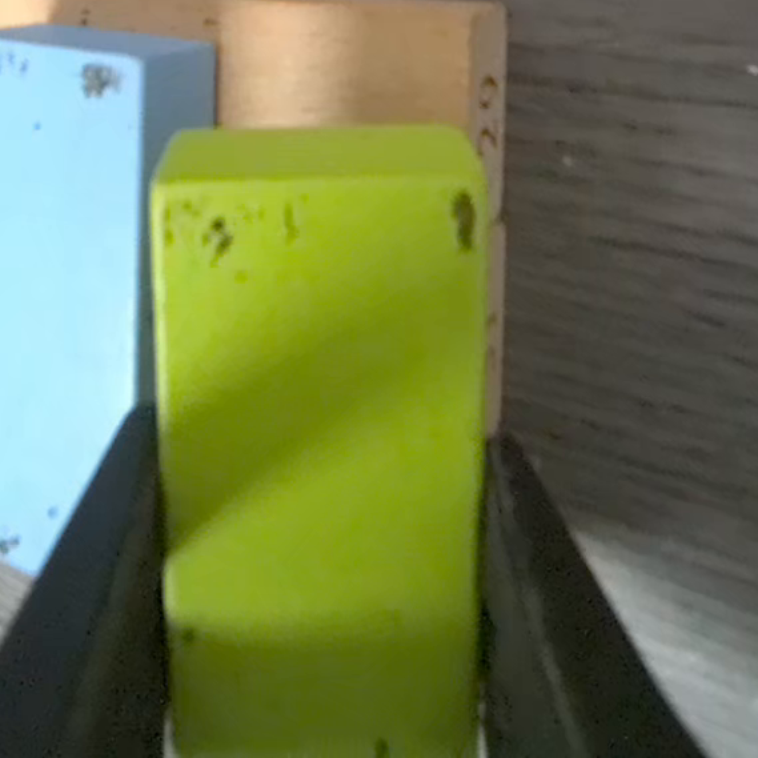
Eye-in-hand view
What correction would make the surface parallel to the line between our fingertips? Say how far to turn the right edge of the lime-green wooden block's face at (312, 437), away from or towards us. turn it towards us by 1 degree
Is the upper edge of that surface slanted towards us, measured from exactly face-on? yep
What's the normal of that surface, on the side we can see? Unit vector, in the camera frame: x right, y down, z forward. (0.06, 0.49, -0.87)
